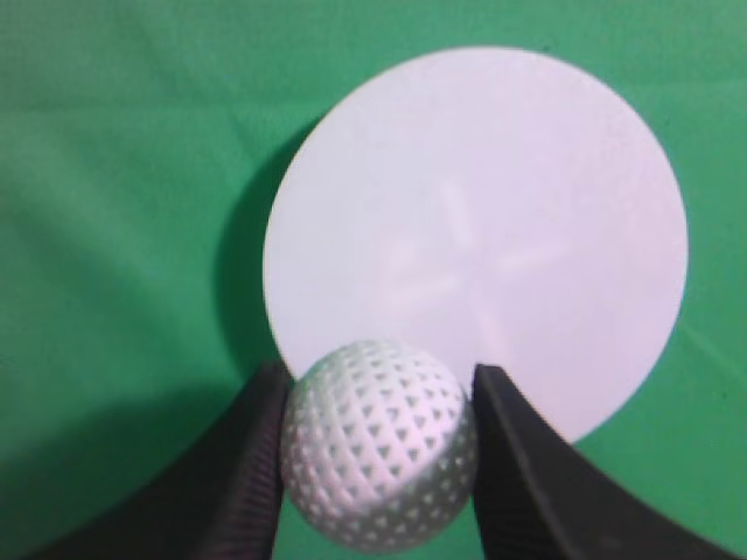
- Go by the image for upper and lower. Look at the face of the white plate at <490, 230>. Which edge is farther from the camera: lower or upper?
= The lower edge.
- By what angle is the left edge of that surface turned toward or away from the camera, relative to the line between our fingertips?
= 2° away from the camera.
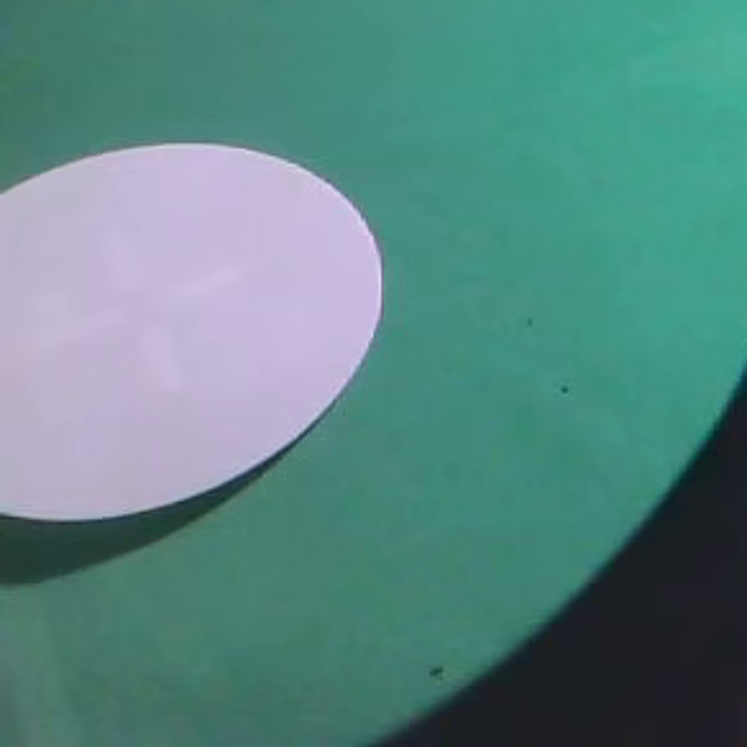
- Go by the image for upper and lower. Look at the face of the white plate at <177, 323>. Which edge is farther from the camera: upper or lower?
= The upper edge.
